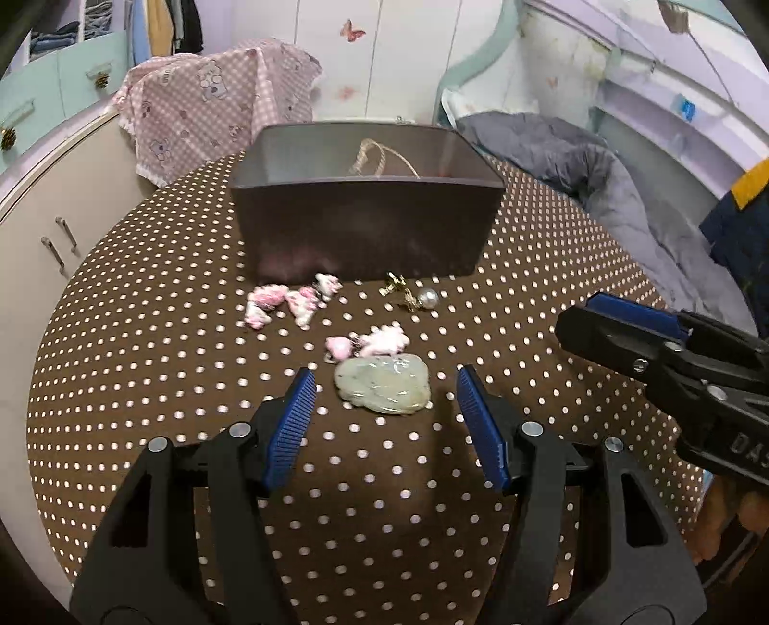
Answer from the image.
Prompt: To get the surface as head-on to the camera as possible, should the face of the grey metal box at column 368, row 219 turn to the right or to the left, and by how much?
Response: Turn it 8° to the left

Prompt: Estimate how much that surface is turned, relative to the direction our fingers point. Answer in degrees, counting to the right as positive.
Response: 11

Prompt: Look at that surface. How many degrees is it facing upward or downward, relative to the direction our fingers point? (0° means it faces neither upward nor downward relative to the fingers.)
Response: 34° downward

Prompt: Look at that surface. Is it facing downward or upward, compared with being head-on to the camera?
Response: Downward

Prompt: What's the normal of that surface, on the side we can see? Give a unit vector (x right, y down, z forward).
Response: x=0.16, y=0.78, z=-0.61

